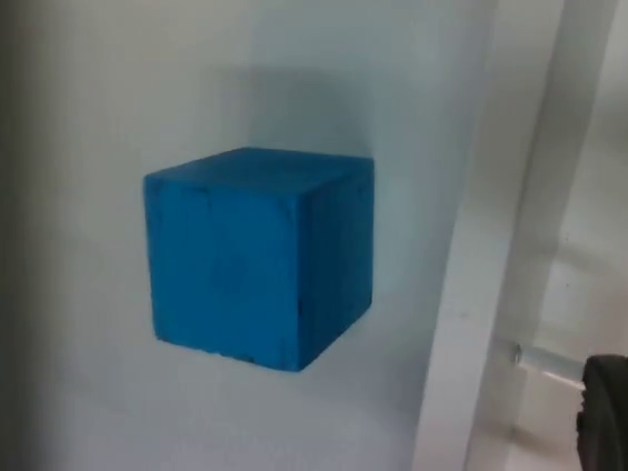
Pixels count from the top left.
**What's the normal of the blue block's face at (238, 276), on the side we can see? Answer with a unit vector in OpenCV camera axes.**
[-0.49, 0.26, -0.84]

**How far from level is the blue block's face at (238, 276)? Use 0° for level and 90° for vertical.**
8°

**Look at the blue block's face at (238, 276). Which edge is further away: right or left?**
the left edge

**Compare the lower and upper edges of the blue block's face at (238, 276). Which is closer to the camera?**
the upper edge

